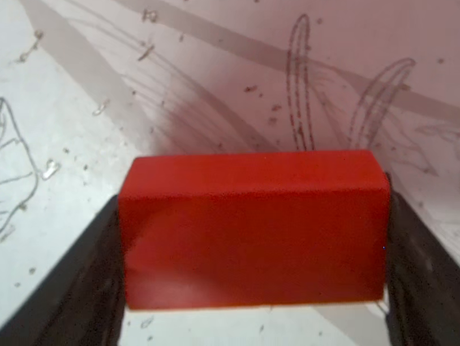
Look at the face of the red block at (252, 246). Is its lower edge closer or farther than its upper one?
farther
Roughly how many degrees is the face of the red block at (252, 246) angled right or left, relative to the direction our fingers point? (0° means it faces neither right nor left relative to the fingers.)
right by 2°
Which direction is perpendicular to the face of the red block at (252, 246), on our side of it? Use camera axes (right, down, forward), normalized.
[-0.03, 0.52, -0.85]
